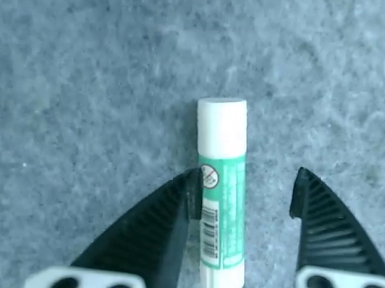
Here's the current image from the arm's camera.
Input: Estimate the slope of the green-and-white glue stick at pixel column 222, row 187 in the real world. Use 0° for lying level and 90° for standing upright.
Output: 3 degrees
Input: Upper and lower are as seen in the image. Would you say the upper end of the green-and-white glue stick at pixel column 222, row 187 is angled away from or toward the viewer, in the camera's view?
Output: toward the viewer
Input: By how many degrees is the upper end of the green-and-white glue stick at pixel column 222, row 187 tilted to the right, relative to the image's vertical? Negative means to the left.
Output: -1
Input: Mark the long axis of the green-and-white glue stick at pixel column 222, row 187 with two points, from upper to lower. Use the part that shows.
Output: column 221, row 98 and column 223, row 287
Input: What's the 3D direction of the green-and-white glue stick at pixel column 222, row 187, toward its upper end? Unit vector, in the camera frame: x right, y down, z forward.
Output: x=-0.04, y=-0.96, z=-0.29
